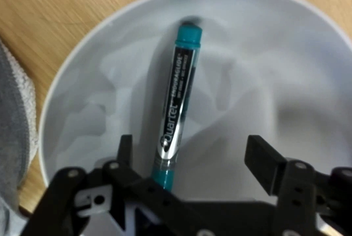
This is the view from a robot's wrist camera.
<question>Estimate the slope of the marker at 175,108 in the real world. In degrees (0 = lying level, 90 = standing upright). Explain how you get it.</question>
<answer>Ends: upper 190,24; lower 161,188
Axis, lower to upper (right, down, forward): [0.16, -0.90, -0.40]
Up: [0.11, 0.32, -0.94]
Result: 6°</answer>
